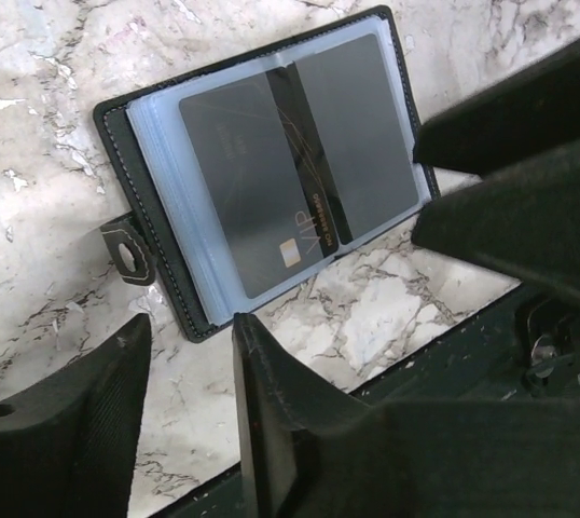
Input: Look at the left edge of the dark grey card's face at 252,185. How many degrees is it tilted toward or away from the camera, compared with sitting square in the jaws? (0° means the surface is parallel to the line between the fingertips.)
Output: 25° toward the camera
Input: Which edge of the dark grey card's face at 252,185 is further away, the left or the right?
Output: the right edge
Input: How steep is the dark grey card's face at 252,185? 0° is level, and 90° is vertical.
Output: 1°
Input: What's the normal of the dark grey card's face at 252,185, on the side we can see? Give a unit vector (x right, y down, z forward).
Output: [0.57, 0.08, -0.82]
